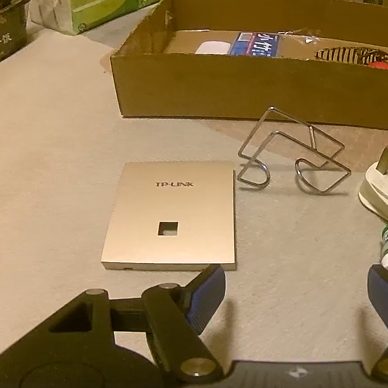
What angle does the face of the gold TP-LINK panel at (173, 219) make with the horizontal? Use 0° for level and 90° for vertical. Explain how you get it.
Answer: Normal (right, down, forward): [-0.10, -0.64, -0.76]
Up: [-0.11, -0.65, -0.76]
Result: 0 degrees
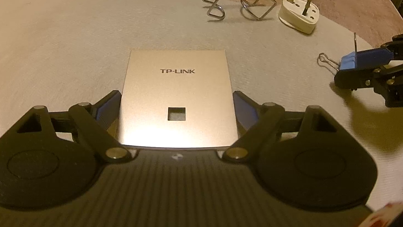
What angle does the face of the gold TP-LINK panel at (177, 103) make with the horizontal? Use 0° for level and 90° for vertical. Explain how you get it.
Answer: Normal (right, down, forward): [0.08, -0.37, -0.92]
Up: [0.08, -0.38, -0.92]
Result: 1 degree
